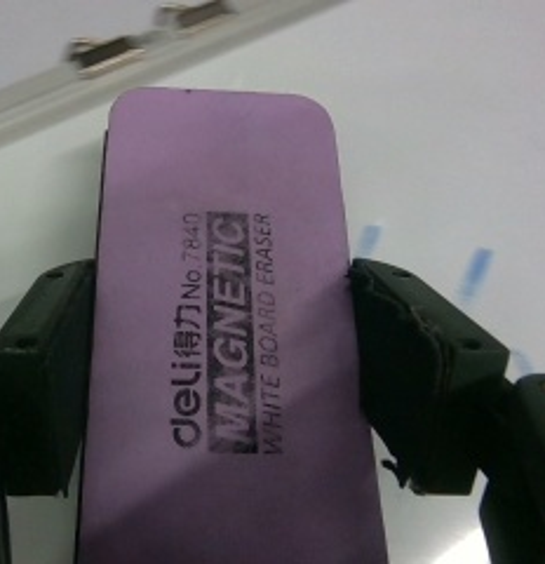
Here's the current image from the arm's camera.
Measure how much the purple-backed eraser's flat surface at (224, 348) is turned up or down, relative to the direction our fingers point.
40° up.
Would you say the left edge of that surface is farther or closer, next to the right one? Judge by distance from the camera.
Closer.
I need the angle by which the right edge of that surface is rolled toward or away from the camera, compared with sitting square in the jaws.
3° away from the camera.
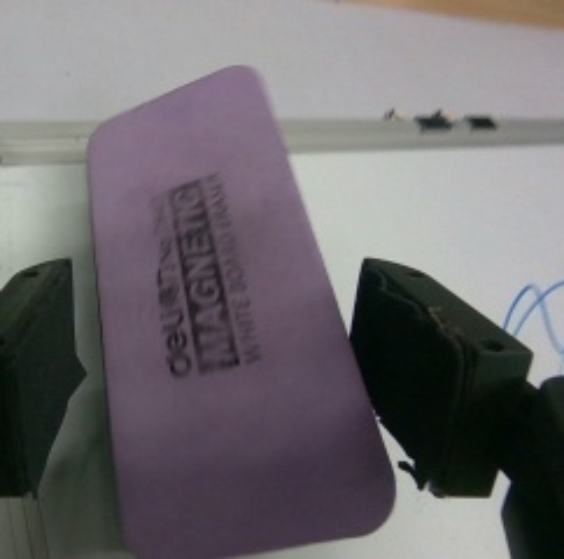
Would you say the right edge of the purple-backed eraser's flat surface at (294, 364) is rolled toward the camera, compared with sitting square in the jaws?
Yes.
